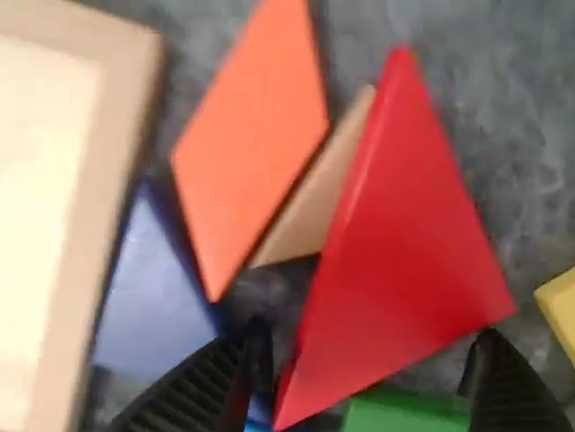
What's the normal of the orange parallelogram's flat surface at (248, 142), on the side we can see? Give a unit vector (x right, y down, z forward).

x=-0.04, y=0.20, z=-0.98

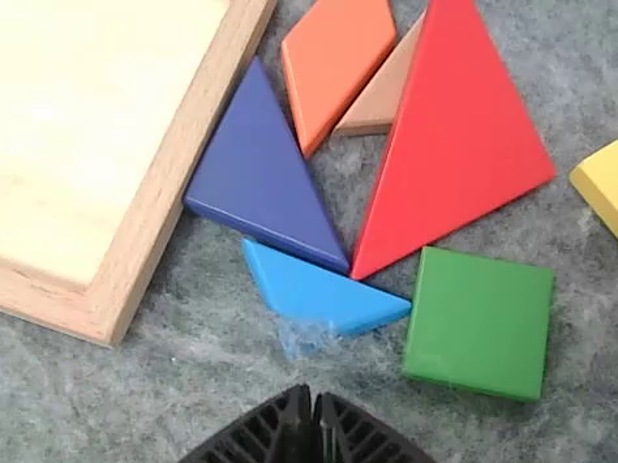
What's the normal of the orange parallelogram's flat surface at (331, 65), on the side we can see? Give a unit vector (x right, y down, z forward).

x=0.03, y=-0.37, z=-0.93

